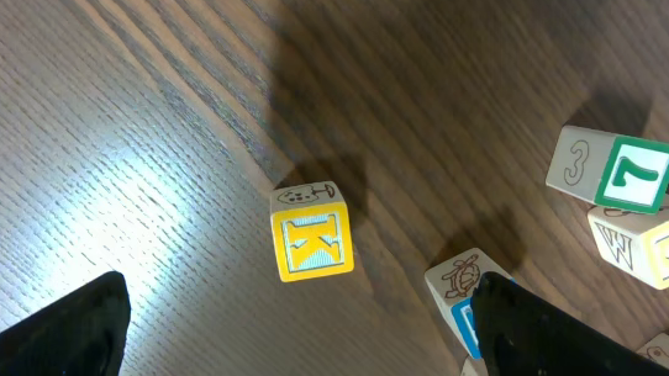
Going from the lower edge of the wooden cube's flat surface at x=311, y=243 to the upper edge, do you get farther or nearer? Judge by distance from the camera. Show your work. Normal (right, down, forward): [0.14, 0.27, -0.95]
Result: nearer
